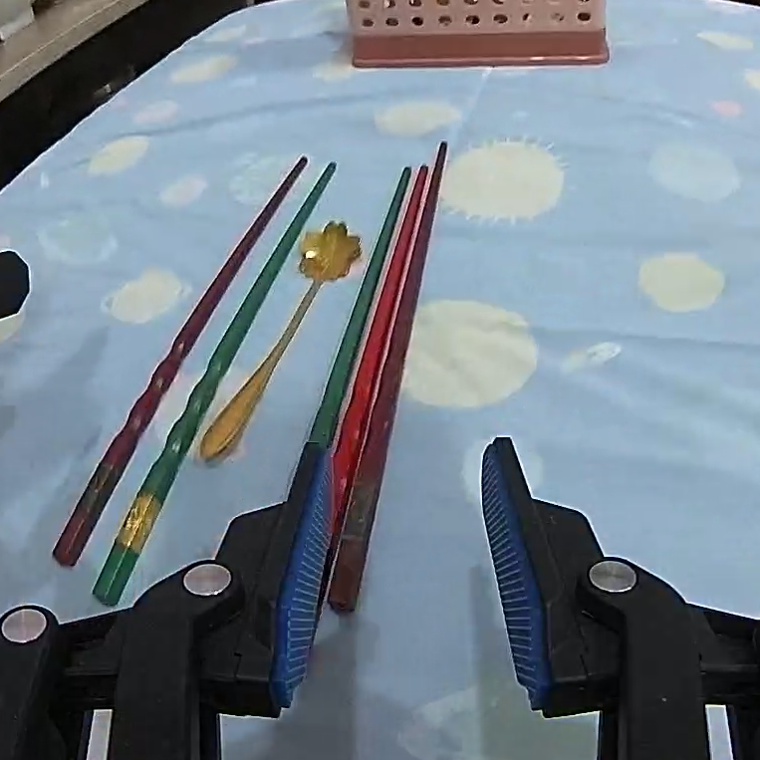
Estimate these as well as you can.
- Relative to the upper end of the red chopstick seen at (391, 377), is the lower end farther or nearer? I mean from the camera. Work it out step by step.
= Ends: lower (339, 612); upper (443, 141)
Axis, upper to lower (right, down, forward): [-0.18, 0.77, -0.62]
Result: nearer
